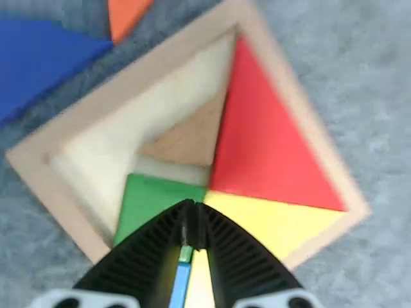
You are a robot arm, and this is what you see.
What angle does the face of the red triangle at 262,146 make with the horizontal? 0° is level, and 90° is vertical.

0 deg.

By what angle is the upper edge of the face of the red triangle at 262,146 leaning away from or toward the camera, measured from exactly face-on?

6 deg toward.

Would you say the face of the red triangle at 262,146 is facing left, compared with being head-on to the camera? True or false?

False.

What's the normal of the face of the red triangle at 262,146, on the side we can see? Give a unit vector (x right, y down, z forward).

x=0.12, y=0.12, z=-0.99

